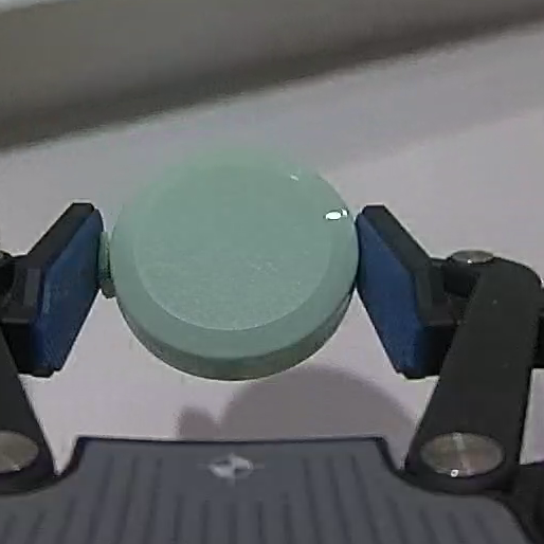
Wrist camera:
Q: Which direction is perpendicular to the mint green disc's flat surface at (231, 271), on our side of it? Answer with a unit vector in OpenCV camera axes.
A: (-0.03, -0.42, -0.91)
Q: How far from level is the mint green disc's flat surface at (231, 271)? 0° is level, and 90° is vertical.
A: 13 deg.
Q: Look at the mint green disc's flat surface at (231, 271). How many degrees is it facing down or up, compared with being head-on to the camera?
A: 25 deg up.
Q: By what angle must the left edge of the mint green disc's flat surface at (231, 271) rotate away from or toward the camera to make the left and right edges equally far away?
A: Turn it 5 deg toward the camera.
